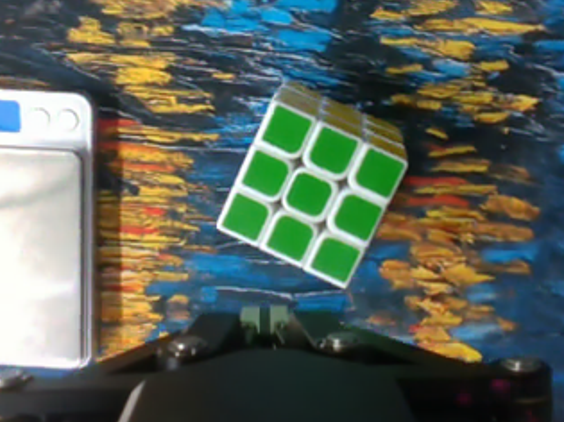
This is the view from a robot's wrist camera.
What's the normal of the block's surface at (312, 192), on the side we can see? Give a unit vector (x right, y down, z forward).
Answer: (-0.10, 0.30, -0.95)
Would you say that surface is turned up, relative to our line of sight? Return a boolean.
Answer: false
